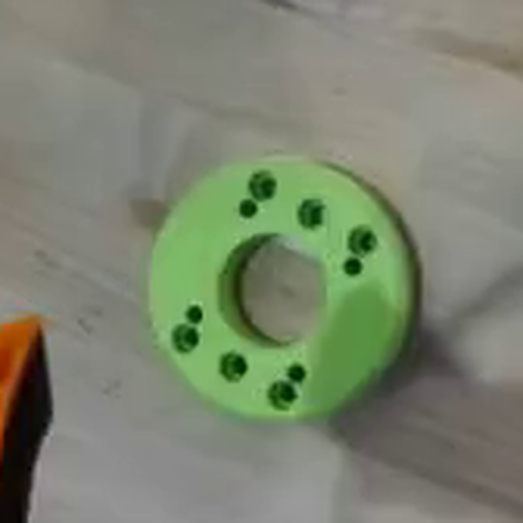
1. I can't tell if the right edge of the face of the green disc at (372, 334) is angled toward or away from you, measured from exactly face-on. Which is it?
toward
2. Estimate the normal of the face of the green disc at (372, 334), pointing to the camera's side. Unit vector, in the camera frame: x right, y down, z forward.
x=-0.27, y=-0.01, z=-0.96
